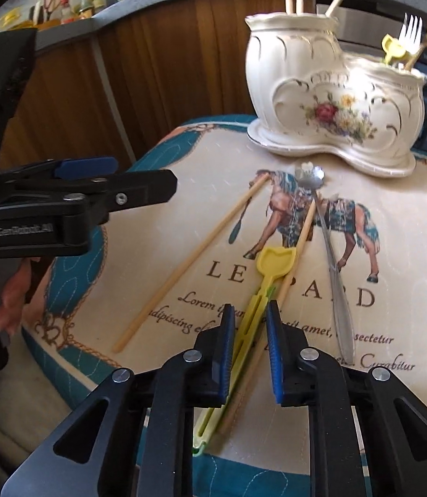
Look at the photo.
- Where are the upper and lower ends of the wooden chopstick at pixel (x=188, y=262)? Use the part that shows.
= (x=269, y=175) and (x=113, y=353)
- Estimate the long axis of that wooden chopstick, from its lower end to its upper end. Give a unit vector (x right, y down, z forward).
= x=0.60, y=-0.69, z=0.40
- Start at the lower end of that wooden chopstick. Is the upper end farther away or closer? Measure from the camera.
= Farther away
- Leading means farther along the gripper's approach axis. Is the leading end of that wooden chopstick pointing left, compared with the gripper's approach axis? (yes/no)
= No
